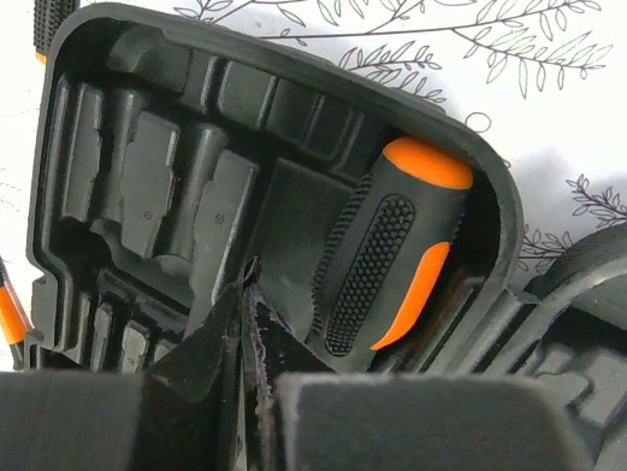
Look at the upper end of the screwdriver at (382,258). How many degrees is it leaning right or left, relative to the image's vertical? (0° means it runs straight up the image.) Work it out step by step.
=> Ends: upper (433,145); lower (332,368)
Result: 24° right
